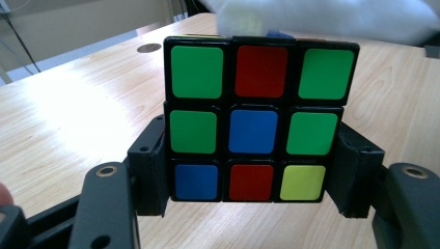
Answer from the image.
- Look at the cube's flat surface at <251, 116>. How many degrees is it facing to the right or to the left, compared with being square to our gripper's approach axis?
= 2 deg left.
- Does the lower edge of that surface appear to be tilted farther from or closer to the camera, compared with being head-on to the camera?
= Farther.
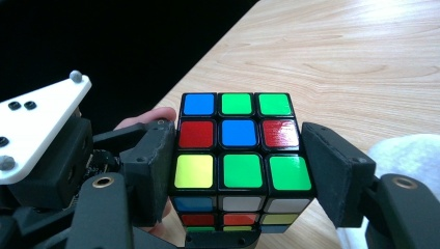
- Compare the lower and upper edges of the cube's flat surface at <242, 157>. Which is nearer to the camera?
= Lower.
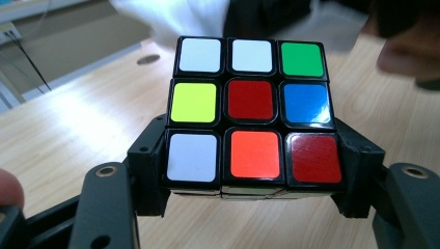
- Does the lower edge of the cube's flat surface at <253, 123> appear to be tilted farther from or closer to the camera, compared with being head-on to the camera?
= Closer.
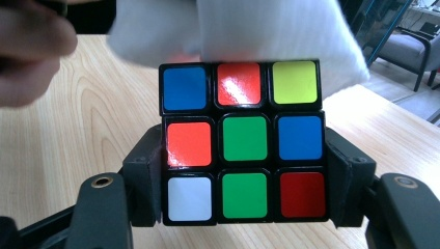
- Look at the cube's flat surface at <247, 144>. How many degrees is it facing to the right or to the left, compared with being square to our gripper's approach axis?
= 2 deg left.
